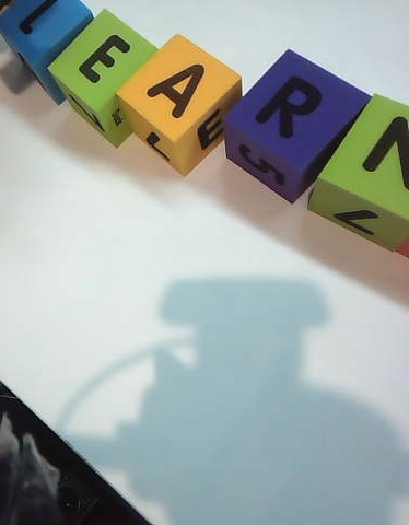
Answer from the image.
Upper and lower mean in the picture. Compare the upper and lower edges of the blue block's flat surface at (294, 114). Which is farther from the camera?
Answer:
Upper.
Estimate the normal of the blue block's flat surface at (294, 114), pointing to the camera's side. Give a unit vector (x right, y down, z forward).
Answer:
[-0.09, -0.20, -0.98]
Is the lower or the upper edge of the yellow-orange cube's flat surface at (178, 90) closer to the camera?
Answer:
Lower.
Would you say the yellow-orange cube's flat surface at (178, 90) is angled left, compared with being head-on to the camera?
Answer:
Yep.
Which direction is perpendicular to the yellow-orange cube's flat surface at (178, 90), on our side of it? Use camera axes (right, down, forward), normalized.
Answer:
[-0.09, -0.20, -0.98]
